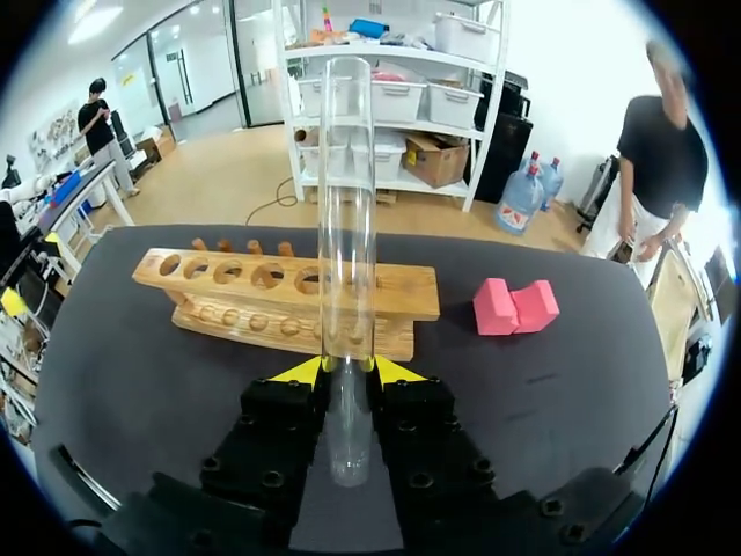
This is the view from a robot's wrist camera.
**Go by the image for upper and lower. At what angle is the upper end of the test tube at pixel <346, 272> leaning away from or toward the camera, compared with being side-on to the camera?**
toward by 1°

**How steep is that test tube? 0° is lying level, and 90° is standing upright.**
37°

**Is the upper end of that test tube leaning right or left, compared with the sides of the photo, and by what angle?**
0°

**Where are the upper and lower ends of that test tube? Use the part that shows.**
<347, 57> and <350, 487>

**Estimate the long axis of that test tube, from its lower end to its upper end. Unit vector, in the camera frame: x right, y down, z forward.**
[0.00, -1.00, -0.03]

